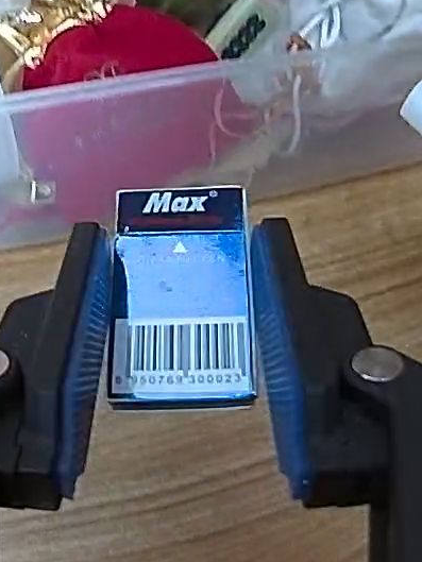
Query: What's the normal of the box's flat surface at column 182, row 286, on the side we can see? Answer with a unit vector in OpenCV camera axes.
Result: (-0.01, -0.48, -0.88)
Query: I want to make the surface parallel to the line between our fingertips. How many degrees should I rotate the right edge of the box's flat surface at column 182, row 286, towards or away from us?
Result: turn it away from us by 3 degrees
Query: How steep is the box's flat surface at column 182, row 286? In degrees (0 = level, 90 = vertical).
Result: 9 degrees
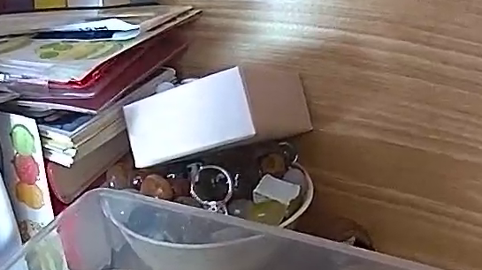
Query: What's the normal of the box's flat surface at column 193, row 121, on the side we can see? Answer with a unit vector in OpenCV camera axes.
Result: (-0.46, 0.14, -0.88)
